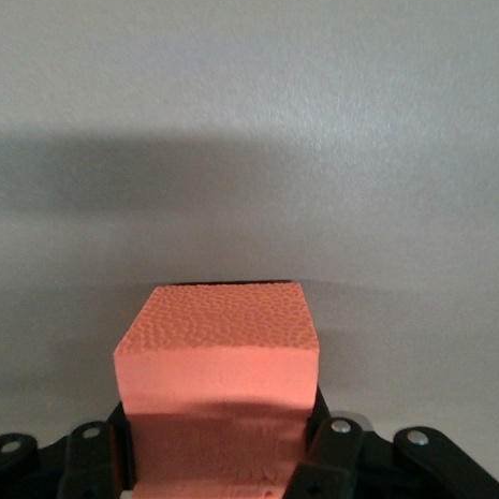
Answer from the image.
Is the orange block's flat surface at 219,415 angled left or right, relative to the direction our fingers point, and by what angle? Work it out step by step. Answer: Normal (right, down, forward): [0.06, 0.26, -0.96]
Fingers: [0.00, -0.13, 0.99]
Result: 3° right.
